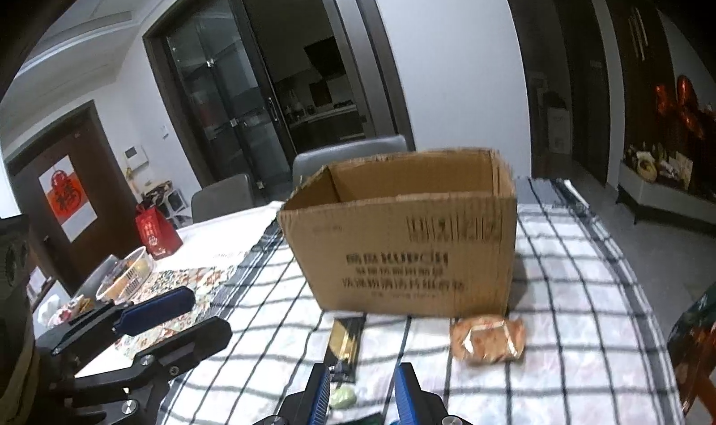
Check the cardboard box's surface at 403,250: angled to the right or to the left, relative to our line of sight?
To the left.

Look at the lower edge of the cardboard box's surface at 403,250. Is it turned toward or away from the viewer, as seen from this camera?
Away from the viewer.

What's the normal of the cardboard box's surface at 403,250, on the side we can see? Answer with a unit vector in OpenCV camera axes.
[-0.30, 0.50, -0.81]

